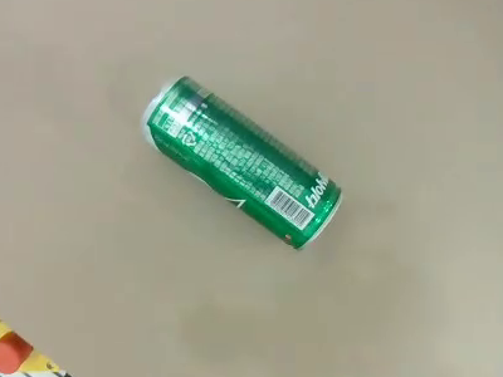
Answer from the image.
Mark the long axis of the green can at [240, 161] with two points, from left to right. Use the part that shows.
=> [155, 97] and [324, 228]
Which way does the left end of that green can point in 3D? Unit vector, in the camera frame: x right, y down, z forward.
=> (-0.79, -0.62, -0.06)
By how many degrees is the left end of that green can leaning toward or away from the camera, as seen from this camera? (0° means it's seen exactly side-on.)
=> 0 degrees
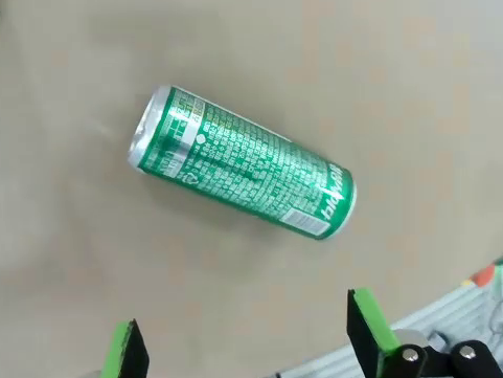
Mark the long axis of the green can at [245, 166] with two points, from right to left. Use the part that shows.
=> [350, 214] and [139, 120]
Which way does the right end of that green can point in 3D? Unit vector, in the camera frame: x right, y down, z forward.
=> (0.87, 0.37, 0.34)
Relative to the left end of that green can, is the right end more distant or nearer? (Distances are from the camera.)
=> more distant
